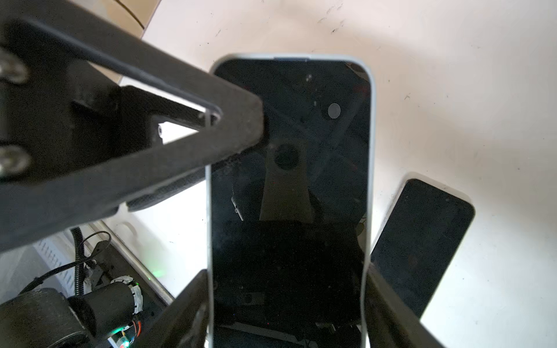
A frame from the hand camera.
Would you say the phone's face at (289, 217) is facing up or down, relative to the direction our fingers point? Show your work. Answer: Normal (right, down, forward): x=-0.03, y=0.07, z=-1.00
Fingers: x=0.02, y=-0.47, z=0.88
Result: Up
